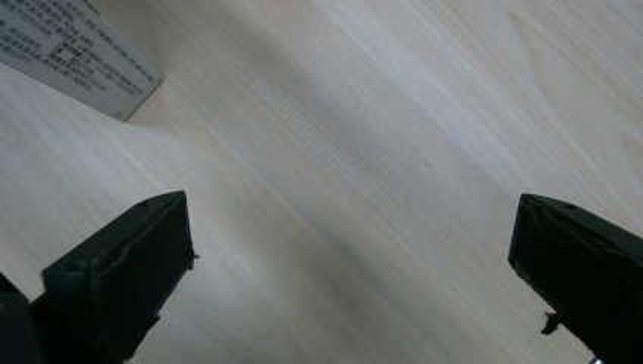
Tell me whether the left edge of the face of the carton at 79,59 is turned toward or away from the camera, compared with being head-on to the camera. Toward the camera
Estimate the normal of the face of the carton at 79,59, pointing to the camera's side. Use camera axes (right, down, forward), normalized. (0.78, 0.63, 0.04)
